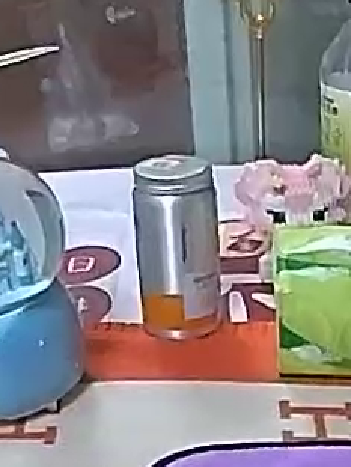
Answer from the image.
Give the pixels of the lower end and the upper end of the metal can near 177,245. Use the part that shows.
183,335 and 170,154
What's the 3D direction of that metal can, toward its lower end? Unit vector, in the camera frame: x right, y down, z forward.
x=0.06, y=0.95, z=0.32
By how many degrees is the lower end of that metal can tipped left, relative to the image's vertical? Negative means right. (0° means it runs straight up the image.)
-4
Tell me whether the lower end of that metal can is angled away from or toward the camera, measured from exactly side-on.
Away from the camera
